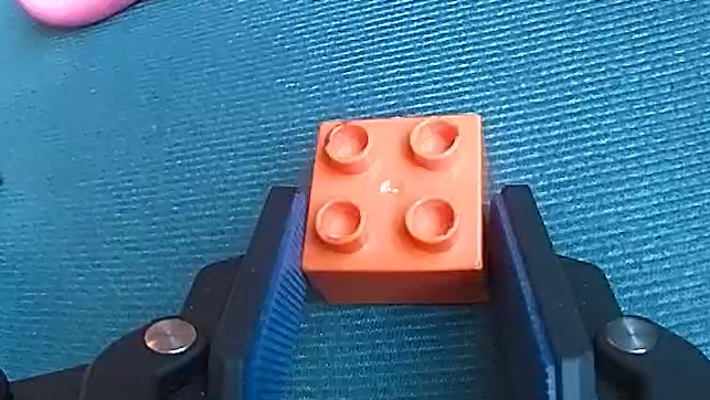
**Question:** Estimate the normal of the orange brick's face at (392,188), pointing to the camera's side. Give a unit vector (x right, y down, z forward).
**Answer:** x=-0.18, y=-0.36, z=-0.91

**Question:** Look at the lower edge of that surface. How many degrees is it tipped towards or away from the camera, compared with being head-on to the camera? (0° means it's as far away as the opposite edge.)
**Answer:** 23 degrees towards

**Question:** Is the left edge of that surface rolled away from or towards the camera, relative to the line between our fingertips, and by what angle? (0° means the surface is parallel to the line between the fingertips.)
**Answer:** 8 degrees away

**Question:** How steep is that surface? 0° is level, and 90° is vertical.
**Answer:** 12 degrees

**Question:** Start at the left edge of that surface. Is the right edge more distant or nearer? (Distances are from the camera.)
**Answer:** nearer

